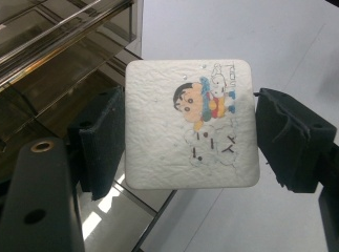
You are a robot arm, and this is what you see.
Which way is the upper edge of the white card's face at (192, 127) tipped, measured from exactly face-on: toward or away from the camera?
Away from the camera
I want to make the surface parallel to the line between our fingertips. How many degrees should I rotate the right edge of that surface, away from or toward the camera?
Turn it toward the camera by 1°
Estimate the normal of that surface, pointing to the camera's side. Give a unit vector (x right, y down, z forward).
[-0.01, -0.19, -0.98]
